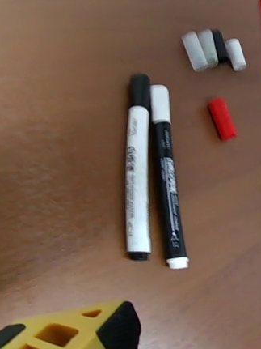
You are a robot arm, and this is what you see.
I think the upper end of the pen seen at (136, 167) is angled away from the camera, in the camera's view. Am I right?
yes

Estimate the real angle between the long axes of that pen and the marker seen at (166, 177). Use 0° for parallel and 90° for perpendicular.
5°

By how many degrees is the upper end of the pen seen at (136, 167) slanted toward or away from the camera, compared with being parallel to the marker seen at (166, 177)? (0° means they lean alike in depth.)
2° away from the camera

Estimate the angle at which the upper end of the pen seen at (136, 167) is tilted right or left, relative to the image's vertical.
1° right

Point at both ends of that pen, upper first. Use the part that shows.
(142, 74) and (139, 260)

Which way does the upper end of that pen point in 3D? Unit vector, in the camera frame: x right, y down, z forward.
[0.02, -0.94, 0.33]

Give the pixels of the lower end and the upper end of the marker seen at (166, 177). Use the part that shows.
(178, 268) and (160, 84)

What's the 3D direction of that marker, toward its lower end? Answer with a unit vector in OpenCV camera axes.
[0.05, 0.95, -0.29]

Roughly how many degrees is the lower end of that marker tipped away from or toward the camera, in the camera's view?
17° toward the camera

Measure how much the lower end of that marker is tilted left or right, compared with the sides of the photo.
5° right

